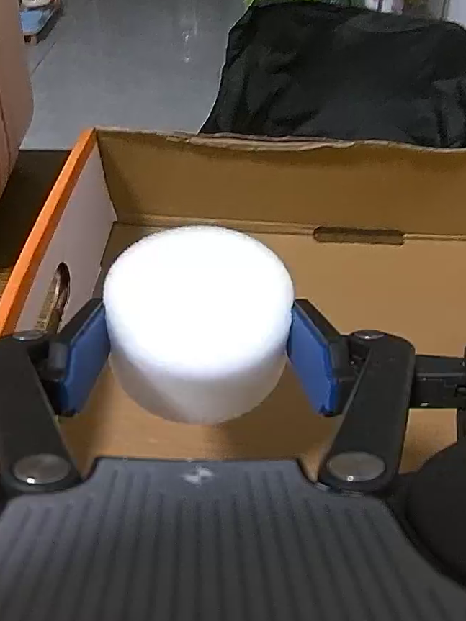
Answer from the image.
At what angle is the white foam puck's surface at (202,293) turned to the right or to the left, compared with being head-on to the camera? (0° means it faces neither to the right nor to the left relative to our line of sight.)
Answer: 0°.
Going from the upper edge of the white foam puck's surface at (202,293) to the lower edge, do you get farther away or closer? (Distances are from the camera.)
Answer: Closer.
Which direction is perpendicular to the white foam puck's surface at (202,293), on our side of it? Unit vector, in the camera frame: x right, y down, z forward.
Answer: (0.05, -0.63, -0.77)
